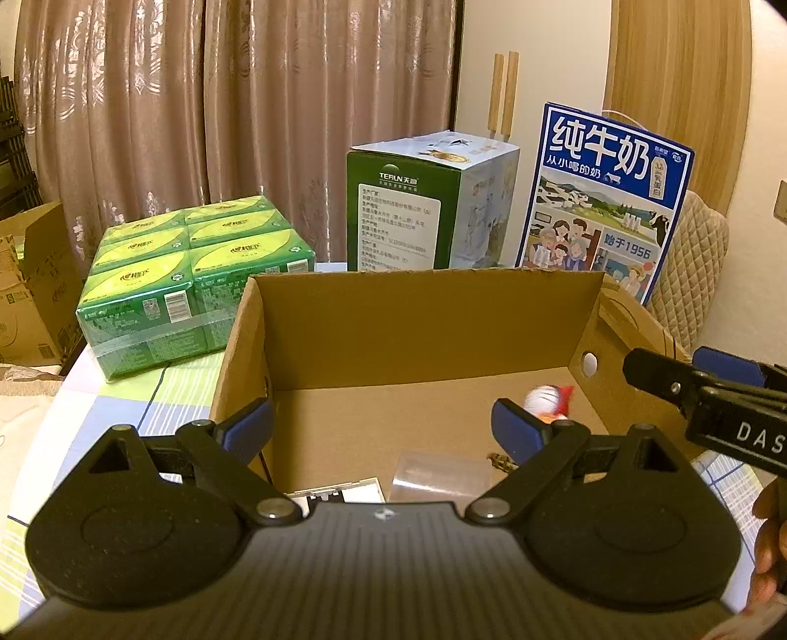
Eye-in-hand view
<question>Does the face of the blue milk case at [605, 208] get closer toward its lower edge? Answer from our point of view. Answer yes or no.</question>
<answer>no</answer>
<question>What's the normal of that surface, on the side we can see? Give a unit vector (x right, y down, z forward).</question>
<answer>(-0.51, 0.48, -0.71)</answer>
